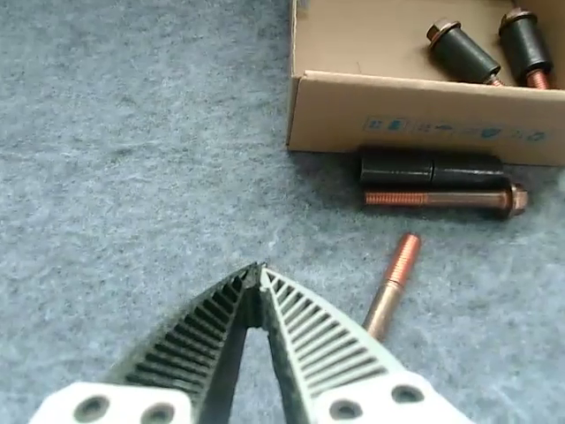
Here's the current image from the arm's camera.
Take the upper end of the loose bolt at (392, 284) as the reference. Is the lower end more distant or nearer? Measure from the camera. Nearer
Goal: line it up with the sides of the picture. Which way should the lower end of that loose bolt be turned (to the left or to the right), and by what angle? Turn it right by 24 degrees
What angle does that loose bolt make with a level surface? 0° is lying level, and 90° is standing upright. 4 degrees
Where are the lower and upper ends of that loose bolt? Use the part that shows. (370, 335) and (415, 234)
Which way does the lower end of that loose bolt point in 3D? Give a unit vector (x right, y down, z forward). [-0.49, 0.75, -0.45]
